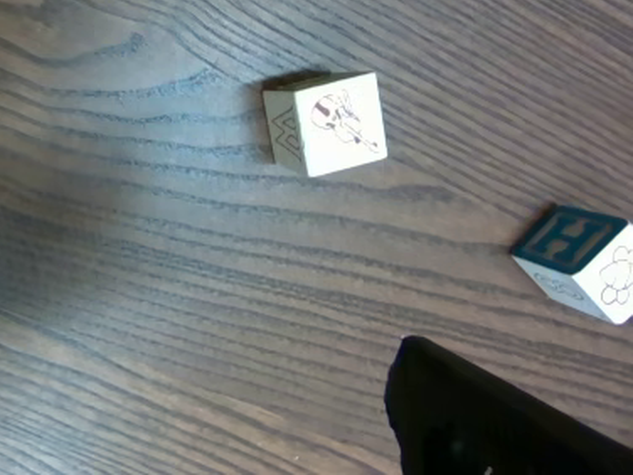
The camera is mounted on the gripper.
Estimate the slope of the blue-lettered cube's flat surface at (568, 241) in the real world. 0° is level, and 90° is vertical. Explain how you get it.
Normal (right, down, forward): [-0.54, -0.64, -0.55]
Up: [0.45, 0.25, -0.86]
Result: 86°
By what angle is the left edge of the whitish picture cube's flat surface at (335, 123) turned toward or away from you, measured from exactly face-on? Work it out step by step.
Normal (right, down, forward): [0.44, 0.24, -0.87]
Result: toward me by 28°
